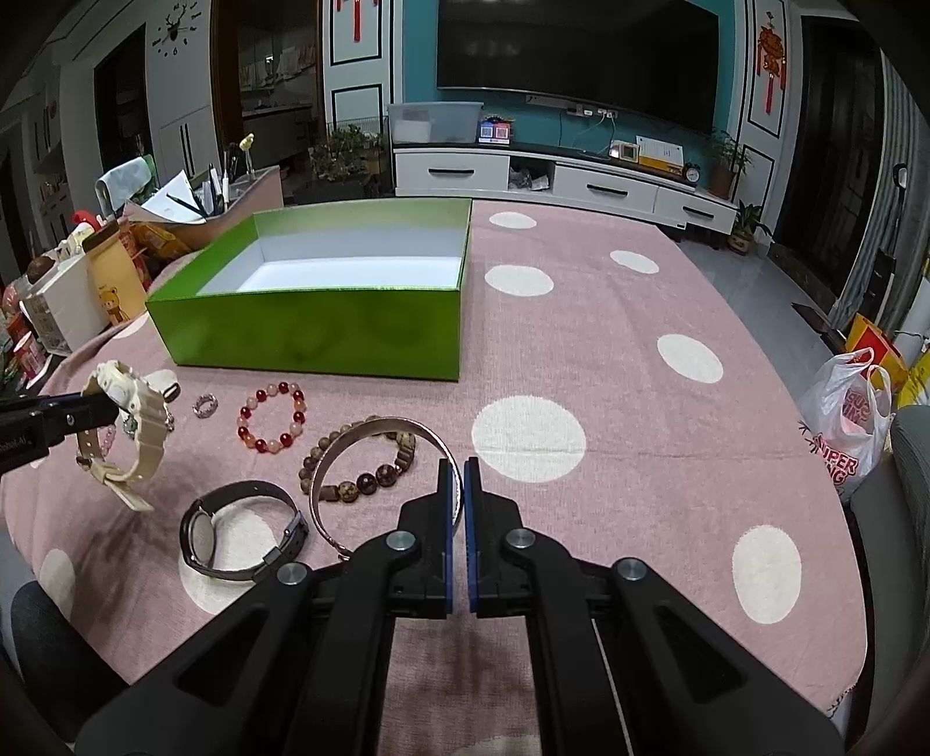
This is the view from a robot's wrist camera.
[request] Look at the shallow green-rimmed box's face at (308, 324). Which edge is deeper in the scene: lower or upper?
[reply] lower
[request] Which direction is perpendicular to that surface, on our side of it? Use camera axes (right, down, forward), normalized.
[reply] x=-0.05, y=0.70, z=-0.72
